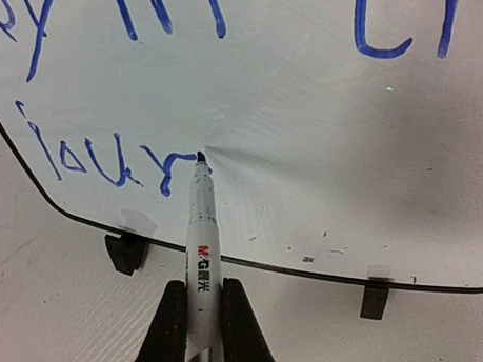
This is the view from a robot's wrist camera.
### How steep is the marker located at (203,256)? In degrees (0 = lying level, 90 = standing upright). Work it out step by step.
Ends: upper (203,152); lower (203,360)
Axis, lower to upper (right, down, forward): (-0.08, -0.65, 0.75)
Up: (-0.22, -0.31, -0.93)
Result: 28°

